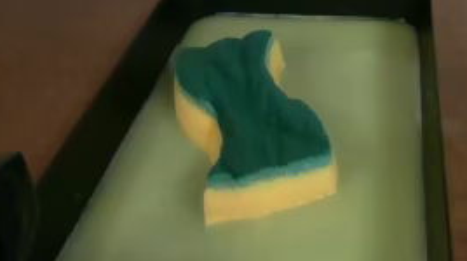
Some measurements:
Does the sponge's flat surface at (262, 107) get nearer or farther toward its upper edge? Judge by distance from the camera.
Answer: Farther
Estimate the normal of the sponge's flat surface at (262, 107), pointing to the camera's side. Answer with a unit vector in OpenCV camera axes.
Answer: [-0.13, -0.68, -0.72]
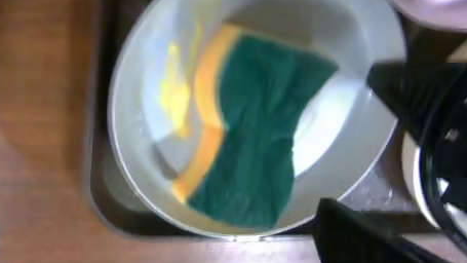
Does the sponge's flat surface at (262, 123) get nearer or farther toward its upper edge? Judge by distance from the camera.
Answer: Nearer
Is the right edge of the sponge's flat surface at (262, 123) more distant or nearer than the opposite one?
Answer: More distant
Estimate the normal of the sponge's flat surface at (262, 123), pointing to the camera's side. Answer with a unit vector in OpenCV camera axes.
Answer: [0.32, 0.38, -0.87]
